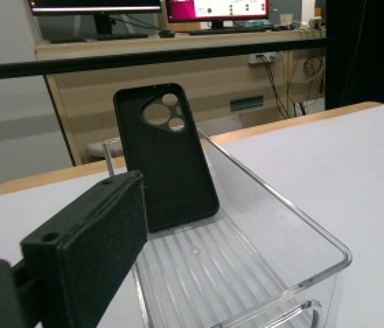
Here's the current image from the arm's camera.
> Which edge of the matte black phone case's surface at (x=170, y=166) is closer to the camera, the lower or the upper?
the lower edge
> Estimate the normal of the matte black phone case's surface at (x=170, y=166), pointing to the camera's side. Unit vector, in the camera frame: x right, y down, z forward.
[0.02, -0.40, -0.92]
